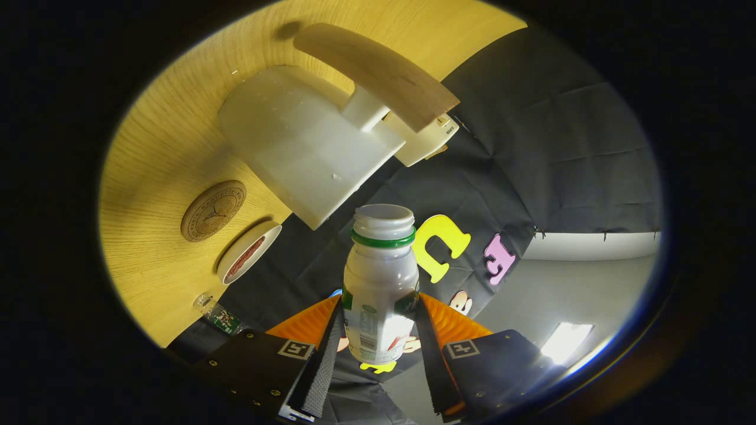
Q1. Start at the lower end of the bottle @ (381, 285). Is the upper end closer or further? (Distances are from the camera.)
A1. closer

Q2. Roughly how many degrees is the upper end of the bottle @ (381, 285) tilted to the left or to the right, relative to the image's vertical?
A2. to the right by 4 degrees

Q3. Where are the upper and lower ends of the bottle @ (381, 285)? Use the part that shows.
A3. (386, 204) and (375, 365)

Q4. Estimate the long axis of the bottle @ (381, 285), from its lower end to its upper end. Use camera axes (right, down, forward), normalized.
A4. x=0.05, y=-0.99, z=-0.10

